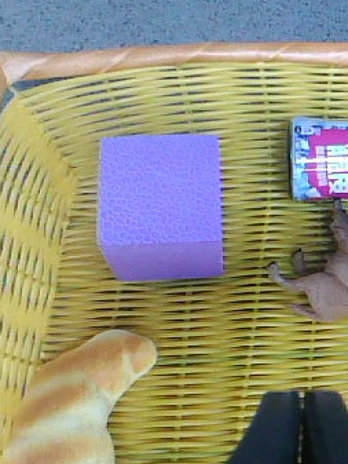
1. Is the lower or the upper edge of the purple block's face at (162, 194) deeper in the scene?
Upper.
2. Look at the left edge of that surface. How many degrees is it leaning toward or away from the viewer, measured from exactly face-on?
7 degrees away.
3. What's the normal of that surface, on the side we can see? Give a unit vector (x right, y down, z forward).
(-0.10, -0.39, -0.91)
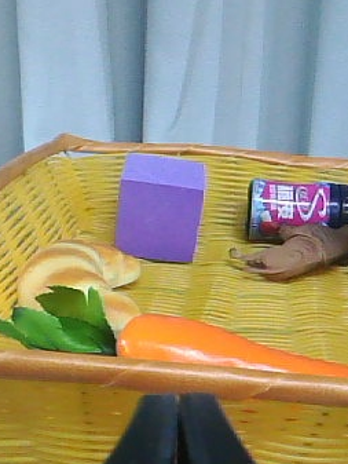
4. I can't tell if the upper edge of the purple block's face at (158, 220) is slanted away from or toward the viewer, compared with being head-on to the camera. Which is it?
Toward.
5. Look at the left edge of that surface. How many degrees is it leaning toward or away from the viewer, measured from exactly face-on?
3 degrees away.
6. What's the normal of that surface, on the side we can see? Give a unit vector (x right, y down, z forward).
(-0.02, 0.38, -0.93)
